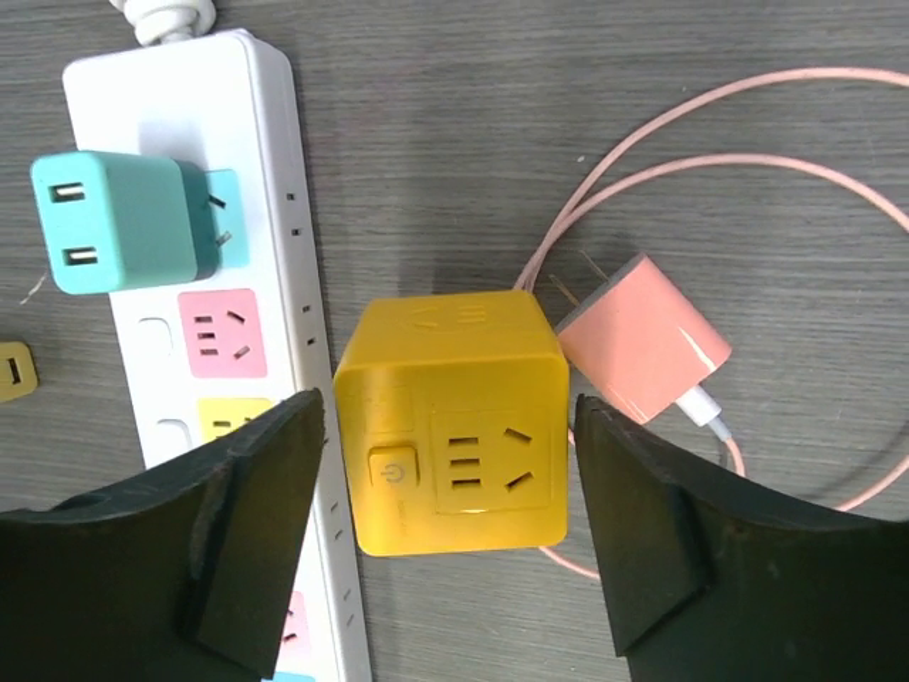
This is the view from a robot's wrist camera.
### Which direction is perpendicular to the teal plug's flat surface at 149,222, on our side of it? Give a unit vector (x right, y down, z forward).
x=0.96, y=-0.03, z=-0.29

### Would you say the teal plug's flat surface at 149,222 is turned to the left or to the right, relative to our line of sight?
to the right

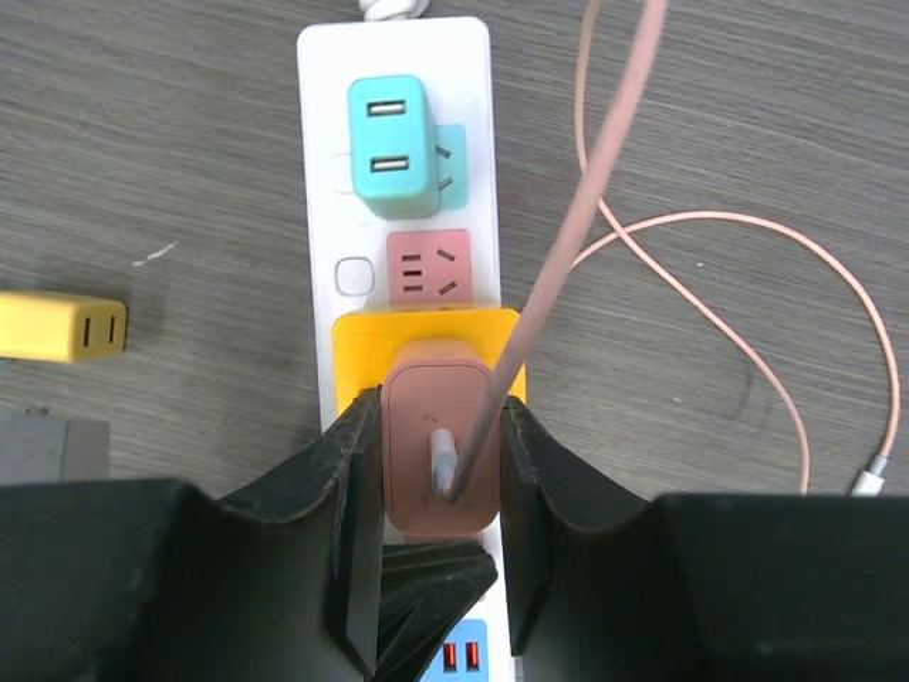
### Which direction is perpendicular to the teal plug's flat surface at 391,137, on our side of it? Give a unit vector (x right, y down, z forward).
x=0.04, y=0.09, z=-1.00

